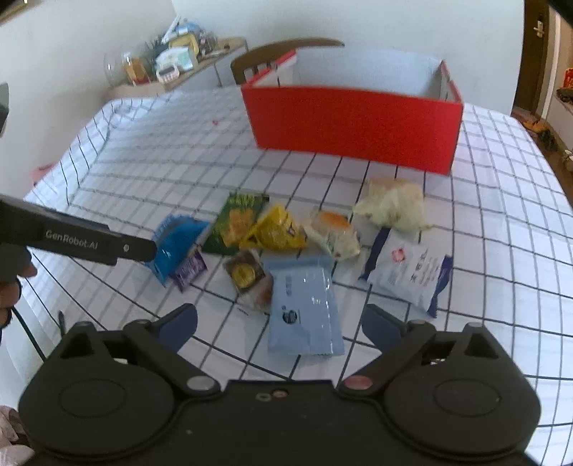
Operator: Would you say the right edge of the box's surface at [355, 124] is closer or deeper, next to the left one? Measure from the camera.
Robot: closer
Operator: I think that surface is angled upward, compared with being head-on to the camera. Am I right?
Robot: no
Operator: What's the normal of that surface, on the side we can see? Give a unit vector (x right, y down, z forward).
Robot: (-0.36, 0.81, -0.45)
